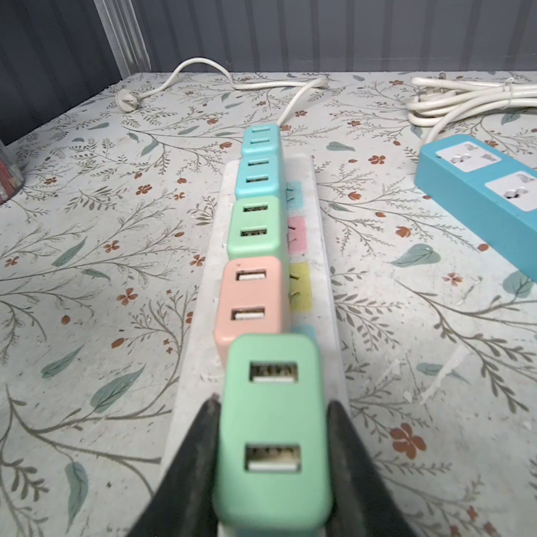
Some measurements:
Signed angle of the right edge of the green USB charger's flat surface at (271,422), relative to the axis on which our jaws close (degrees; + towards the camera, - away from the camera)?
1
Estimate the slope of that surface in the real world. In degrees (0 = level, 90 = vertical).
9 deg
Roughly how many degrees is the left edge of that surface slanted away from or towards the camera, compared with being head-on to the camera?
1 deg away
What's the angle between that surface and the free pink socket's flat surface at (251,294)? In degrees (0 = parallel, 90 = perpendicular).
8 deg
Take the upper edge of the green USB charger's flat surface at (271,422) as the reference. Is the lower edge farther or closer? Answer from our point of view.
closer
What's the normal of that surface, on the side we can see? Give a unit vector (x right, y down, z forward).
[-0.03, -0.61, -0.80]
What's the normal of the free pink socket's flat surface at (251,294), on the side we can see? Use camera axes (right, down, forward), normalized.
[-0.14, -0.66, -0.74]
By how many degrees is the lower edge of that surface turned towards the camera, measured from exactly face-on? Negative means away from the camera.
38
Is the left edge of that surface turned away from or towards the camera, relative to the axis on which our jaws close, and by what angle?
7 deg away
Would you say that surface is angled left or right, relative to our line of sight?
left
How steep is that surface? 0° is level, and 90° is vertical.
2 deg
